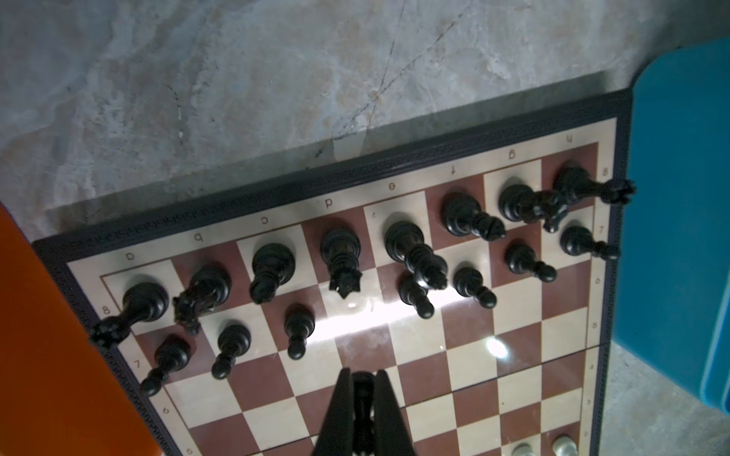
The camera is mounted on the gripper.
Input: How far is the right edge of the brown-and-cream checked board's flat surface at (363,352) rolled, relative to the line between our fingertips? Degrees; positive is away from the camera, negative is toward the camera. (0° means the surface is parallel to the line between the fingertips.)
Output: 7
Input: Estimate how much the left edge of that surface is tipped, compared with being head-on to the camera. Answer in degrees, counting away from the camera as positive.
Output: -10
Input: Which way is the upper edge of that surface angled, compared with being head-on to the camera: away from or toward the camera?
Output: toward
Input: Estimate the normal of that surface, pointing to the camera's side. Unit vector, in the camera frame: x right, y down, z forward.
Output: x=0.15, y=0.27, z=-0.95
